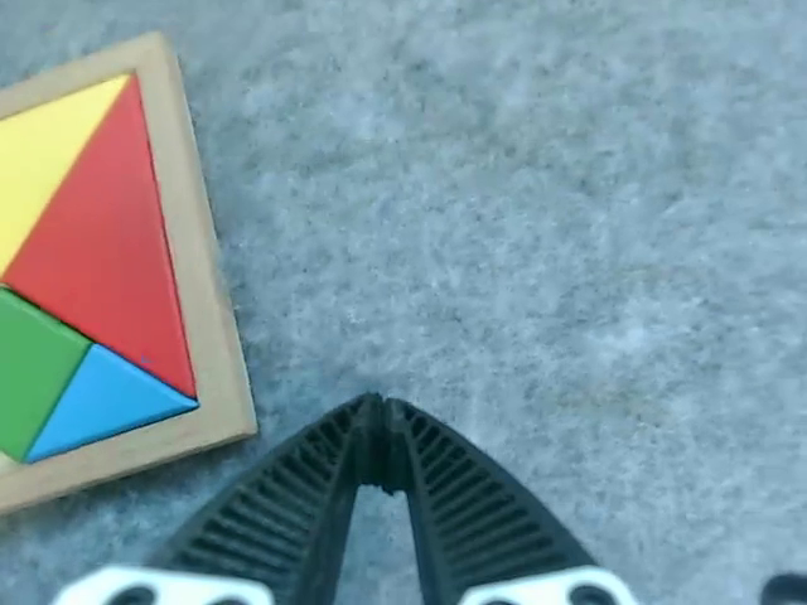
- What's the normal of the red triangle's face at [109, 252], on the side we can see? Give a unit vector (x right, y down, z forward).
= x=-0.15, y=-0.22, z=-0.96
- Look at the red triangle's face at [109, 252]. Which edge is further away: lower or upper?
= The upper edge.
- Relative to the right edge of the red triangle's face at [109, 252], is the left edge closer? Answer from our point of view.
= No.
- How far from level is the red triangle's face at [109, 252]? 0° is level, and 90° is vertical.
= 1 deg.
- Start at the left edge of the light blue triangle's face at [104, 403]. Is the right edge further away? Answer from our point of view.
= No.
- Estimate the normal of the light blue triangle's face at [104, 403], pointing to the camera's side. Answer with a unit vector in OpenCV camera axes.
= x=-0.16, y=-0.18, z=-0.97
